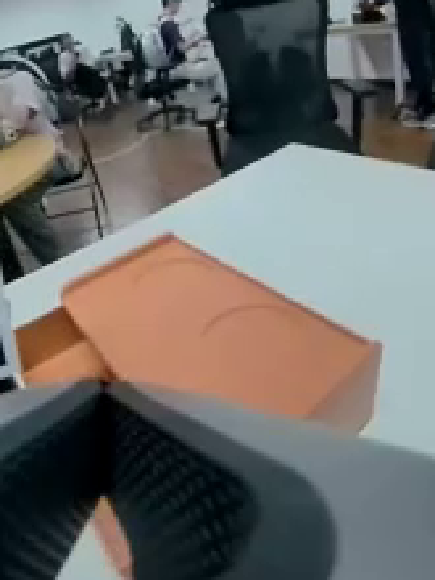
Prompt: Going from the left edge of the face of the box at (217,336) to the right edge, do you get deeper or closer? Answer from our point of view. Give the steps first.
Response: Normal (right, down, forward): [-0.15, -0.77, -0.62]
Result: closer

